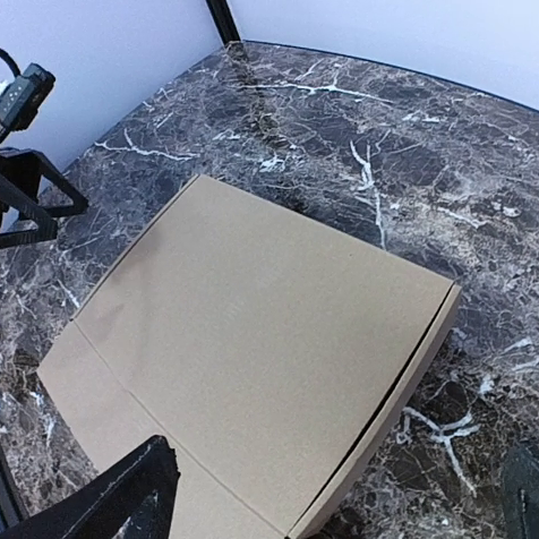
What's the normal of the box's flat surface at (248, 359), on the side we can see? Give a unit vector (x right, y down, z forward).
x=-0.33, y=-0.53, z=-0.78
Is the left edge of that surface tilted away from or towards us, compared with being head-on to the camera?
Away.
